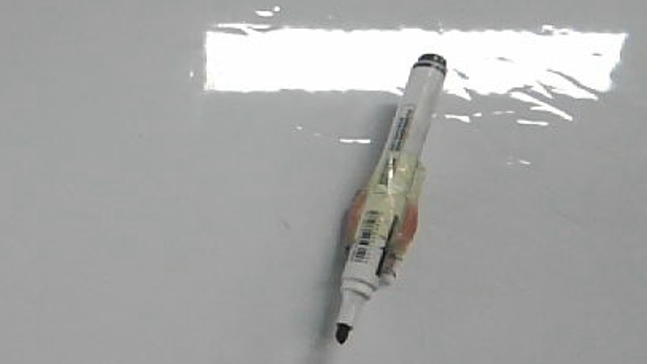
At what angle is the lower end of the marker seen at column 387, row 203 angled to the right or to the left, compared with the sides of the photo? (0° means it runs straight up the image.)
18° left

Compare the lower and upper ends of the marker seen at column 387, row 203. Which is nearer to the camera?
lower

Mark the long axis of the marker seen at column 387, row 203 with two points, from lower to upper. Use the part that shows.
column 342, row 343 and column 435, row 54

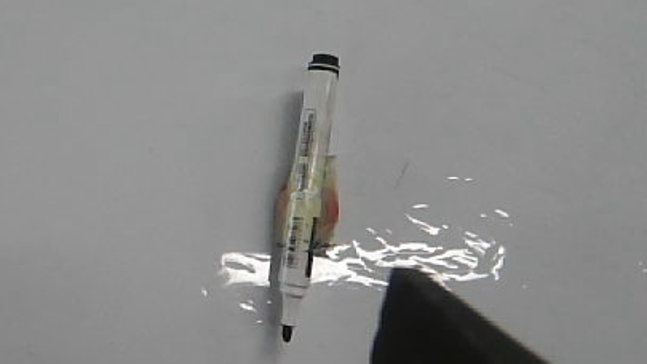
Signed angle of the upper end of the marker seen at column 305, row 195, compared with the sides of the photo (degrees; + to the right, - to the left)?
8

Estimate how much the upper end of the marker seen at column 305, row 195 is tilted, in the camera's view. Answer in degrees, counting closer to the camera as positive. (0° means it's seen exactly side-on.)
-3

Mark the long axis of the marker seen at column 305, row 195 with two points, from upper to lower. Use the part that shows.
column 326, row 54 and column 284, row 342

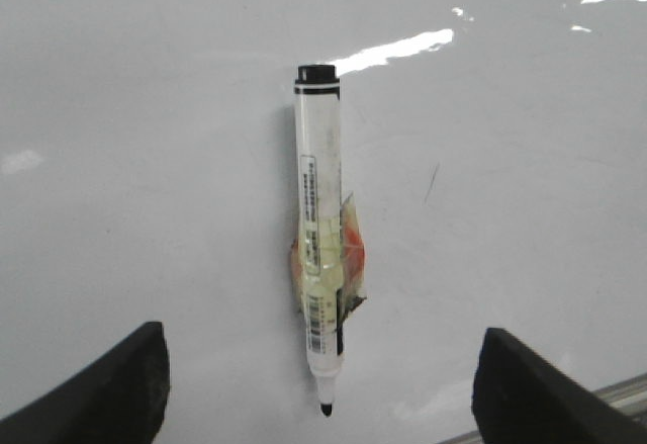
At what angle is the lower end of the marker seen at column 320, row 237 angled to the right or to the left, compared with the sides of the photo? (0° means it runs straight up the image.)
2° right

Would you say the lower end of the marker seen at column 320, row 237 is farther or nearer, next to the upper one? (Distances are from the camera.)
farther

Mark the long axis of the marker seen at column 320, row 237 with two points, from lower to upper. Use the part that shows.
column 326, row 416 and column 314, row 65

